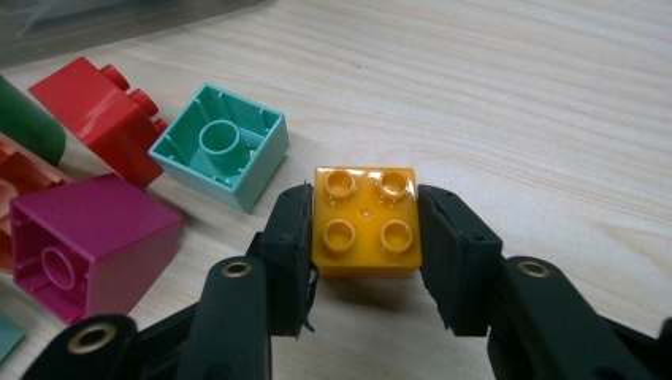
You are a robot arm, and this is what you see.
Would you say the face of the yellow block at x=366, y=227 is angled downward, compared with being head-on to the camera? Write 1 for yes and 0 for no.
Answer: 0
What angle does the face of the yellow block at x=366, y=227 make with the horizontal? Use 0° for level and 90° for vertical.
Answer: 2 degrees
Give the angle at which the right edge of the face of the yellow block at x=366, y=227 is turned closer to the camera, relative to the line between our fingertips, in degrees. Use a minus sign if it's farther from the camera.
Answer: 2
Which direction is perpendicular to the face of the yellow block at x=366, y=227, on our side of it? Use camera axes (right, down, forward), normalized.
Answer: x=-0.02, y=-0.41, z=-0.91
